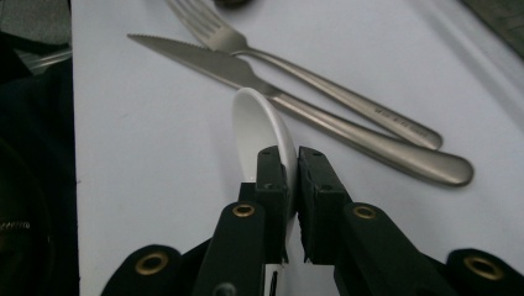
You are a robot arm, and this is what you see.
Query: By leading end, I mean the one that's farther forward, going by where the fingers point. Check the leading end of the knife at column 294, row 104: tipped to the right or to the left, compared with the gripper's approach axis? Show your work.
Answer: Ends: left column 131, row 26; right column 465, row 188
Axis, right to left (right, down, forward): x=-0.83, y=-0.47, z=0.31
Fingers: x=-0.01, y=-0.31, z=0.95
Result: to the left
